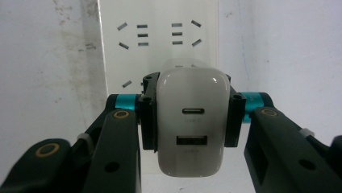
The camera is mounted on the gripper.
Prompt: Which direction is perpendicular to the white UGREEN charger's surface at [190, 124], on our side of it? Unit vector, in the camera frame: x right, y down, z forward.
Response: x=-0.03, y=0.25, z=-0.97

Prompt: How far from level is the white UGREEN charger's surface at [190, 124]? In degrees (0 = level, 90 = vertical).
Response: 7°.

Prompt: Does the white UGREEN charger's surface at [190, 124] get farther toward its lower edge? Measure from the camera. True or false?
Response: True.

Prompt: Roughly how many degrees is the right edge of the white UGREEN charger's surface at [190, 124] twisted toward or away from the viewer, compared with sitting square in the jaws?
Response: Toward by 2°.

